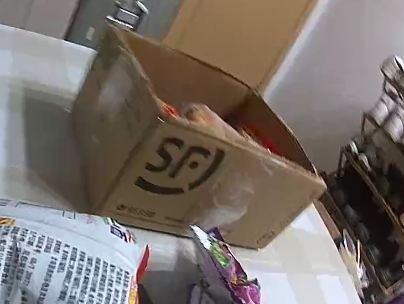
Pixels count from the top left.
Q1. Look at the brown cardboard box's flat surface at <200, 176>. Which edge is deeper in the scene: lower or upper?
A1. Lower.

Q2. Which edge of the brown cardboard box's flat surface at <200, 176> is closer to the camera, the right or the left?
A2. Left.

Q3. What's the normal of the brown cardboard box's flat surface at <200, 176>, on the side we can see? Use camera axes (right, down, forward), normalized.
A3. [0.33, 0.65, -0.69]

